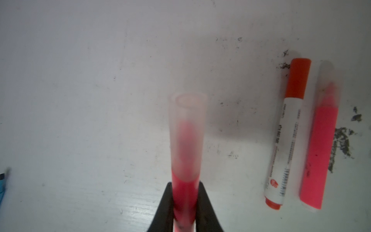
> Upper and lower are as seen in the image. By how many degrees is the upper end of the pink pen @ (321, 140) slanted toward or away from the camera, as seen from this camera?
5 deg away from the camera
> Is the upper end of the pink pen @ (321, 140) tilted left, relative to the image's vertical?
no
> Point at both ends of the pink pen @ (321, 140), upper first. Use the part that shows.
(333, 70) and (309, 210)
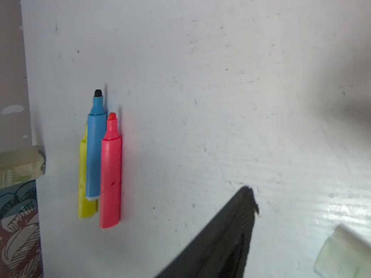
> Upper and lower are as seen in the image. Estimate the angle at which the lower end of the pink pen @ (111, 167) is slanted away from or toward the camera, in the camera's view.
27 deg away from the camera
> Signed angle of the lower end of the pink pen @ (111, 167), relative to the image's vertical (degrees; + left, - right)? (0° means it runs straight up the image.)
2
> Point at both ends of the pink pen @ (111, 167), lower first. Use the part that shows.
(109, 227) and (113, 113)
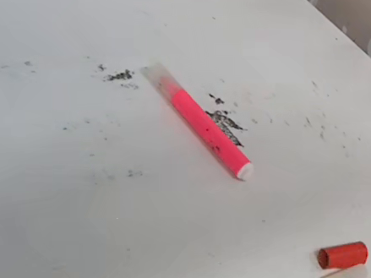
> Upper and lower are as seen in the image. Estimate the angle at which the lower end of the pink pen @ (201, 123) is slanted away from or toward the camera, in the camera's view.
39 deg toward the camera
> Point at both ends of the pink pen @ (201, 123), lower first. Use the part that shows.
(249, 176) and (149, 65)
